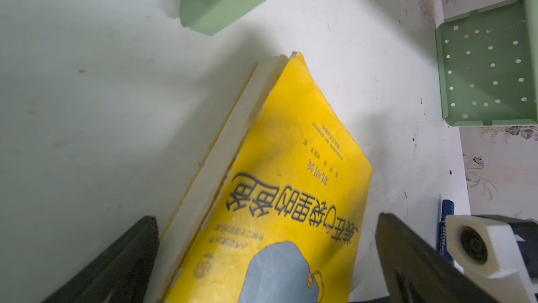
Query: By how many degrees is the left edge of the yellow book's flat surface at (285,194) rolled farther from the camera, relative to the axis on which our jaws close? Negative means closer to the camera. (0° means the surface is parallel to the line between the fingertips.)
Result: -42
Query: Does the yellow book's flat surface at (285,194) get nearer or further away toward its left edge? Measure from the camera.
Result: Nearer.
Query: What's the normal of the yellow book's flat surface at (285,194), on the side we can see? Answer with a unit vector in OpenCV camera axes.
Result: [0.67, 0.05, -0.74]
